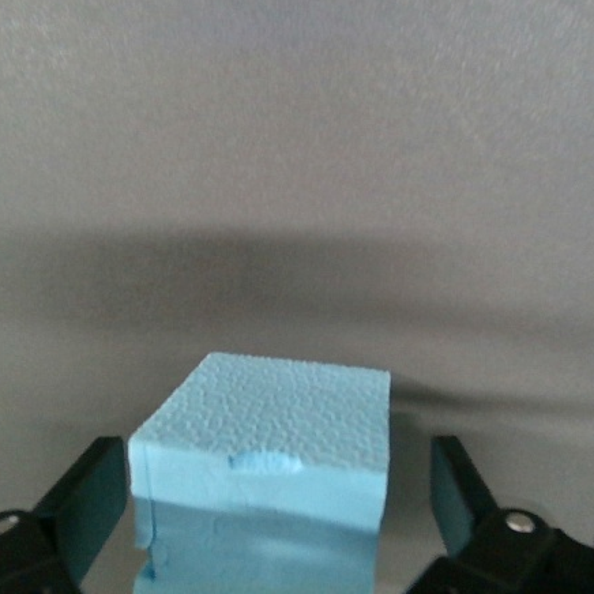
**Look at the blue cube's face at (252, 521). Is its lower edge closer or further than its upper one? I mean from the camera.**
Further

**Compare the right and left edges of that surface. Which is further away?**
The left edge

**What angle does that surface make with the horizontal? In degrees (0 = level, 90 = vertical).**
1°

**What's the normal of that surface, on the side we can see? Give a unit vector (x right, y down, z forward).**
x=-0.13, y=0.25, z=-0.96

